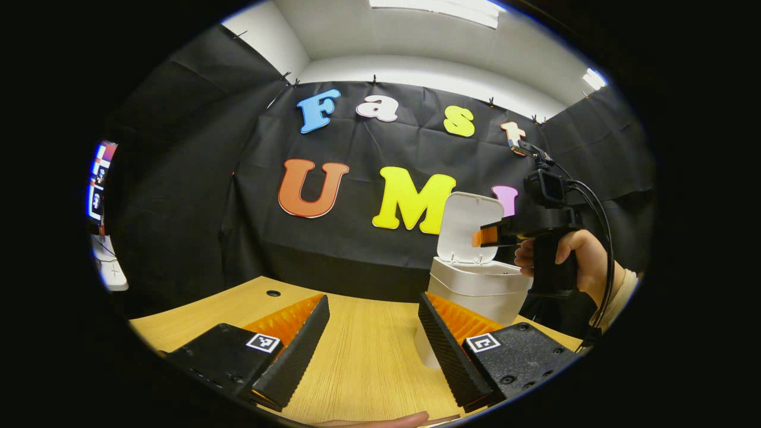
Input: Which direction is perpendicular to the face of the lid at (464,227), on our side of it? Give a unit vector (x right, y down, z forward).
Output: (-0.04, 0.01, -1.00)
